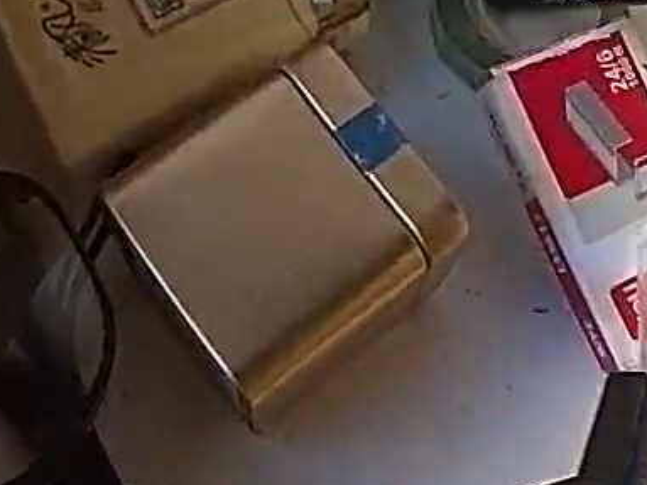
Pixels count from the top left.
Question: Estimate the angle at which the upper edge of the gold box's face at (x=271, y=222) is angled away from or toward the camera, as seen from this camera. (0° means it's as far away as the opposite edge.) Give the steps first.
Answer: Normal (right, down, forward): (0.03, -0.27, -0.96)
Result: Away by 17°.

